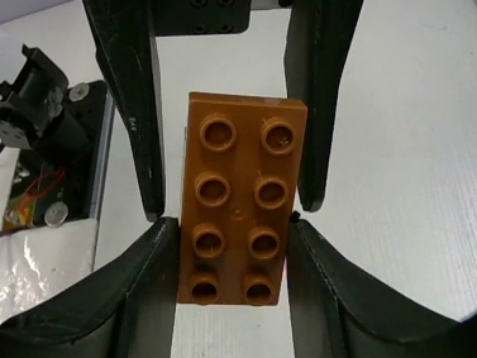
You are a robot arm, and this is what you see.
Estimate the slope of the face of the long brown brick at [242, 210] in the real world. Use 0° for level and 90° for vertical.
55°

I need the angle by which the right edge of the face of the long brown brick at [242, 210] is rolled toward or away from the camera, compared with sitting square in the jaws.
Away by 3°

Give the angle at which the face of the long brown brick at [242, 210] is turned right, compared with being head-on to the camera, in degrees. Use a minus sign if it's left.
4

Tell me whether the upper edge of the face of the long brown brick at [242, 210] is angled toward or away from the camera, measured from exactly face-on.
Toward

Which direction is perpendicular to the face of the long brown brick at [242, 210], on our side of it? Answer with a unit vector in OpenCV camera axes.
x=0.05, y=0.37, z=-0.93

